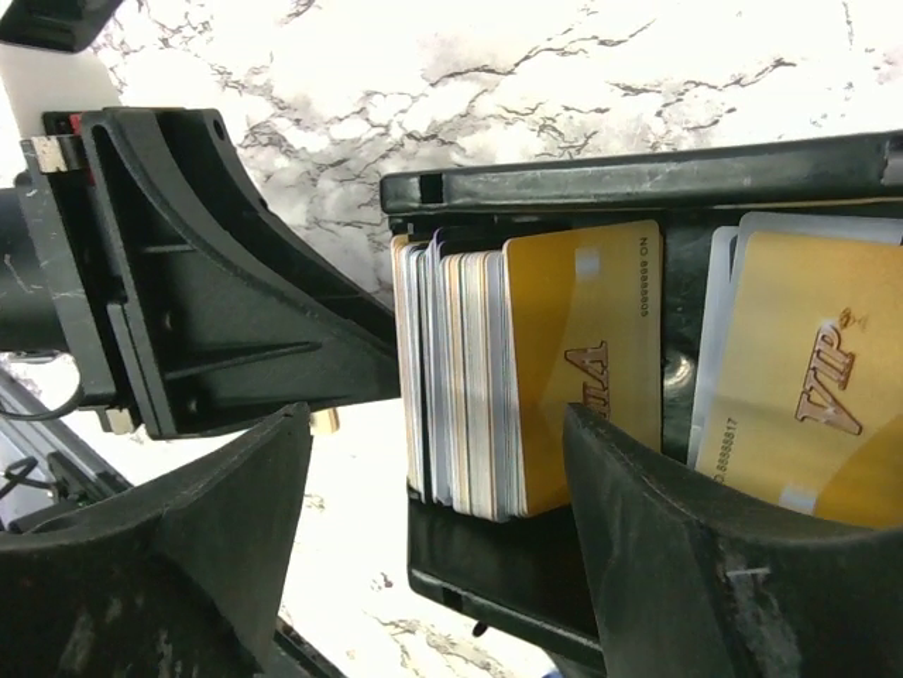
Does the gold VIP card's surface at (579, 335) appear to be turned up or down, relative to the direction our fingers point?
up
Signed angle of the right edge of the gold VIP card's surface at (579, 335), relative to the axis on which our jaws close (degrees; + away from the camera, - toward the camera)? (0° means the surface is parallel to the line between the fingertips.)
25
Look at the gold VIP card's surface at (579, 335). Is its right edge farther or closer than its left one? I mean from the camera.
farther
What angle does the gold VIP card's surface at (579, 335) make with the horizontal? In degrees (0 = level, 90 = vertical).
60°
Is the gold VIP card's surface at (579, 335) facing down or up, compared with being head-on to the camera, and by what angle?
down by 13°
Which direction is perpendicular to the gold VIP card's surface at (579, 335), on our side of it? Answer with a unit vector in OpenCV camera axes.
(0.40, 0.18, -0.90)
